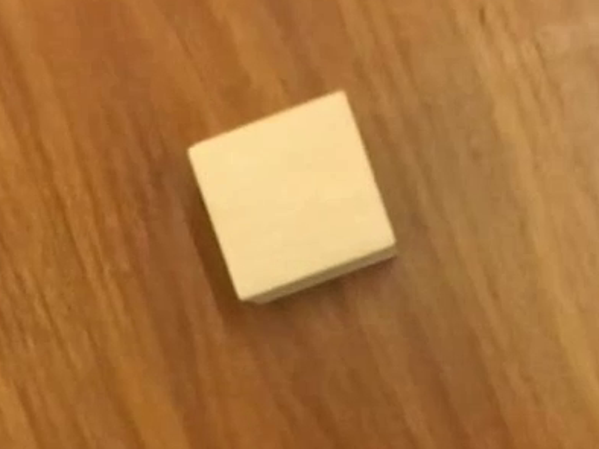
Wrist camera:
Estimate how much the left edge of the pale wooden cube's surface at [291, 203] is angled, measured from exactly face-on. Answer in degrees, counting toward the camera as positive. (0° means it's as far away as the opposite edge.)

-9

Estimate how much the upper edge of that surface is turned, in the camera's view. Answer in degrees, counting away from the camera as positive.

8

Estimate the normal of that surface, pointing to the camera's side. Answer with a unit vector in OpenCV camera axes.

x=-0.15, y=-0.11, z=-0.98

